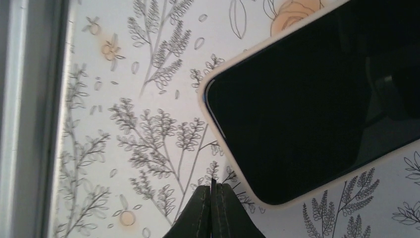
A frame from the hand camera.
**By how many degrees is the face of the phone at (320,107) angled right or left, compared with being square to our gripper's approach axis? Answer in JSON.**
{"direction": "left", "degrees": 2}

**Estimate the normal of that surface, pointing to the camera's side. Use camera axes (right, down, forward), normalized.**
[-0.07, 0.12, -0.99]

